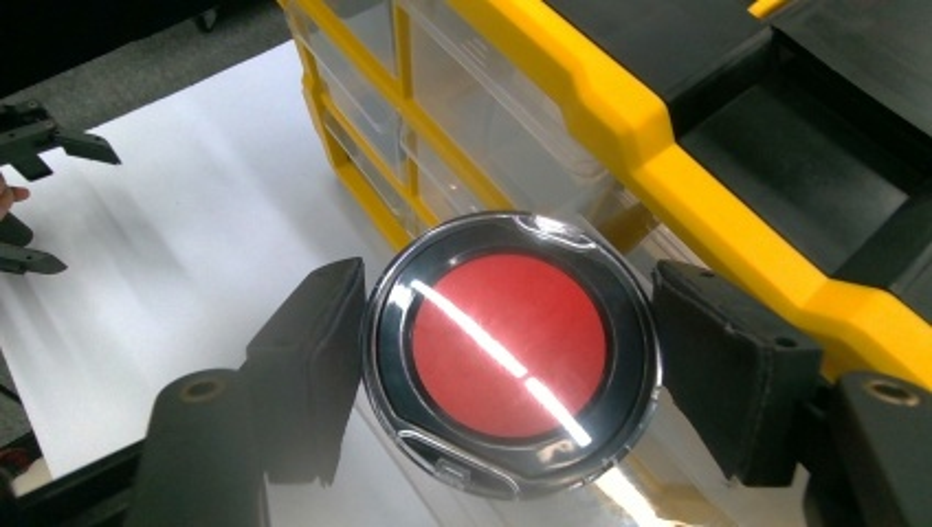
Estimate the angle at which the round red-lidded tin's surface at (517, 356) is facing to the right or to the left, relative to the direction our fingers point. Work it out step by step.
Normal (right, down, forward): (-0.01, -0.21, -0.98)
Fingers: (-0.01, -0.31, 0.95)
Result: 1 degree left.

